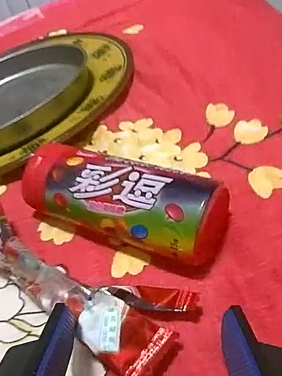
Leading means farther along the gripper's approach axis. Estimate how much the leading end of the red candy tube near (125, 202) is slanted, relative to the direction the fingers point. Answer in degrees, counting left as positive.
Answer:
61
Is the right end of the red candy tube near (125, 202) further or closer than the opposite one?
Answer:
Closer.
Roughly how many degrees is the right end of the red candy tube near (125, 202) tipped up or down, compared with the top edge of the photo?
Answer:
16 degrees down.
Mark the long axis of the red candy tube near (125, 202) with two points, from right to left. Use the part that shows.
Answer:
(226, 231) and (25, 174)
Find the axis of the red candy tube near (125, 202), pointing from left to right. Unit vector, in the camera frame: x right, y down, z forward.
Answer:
(0.85, 0.22, -0.47)
